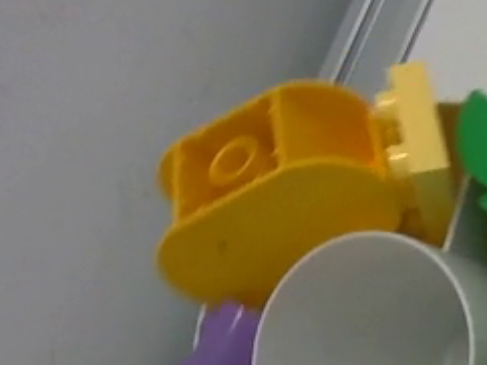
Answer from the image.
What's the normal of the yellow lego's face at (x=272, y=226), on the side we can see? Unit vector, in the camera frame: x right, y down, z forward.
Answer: (-0.15, 0.54, -0.83)
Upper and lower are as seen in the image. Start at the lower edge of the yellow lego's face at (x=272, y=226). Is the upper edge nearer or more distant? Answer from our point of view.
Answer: Nearer.
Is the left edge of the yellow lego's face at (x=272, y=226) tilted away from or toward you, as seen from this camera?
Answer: Away.
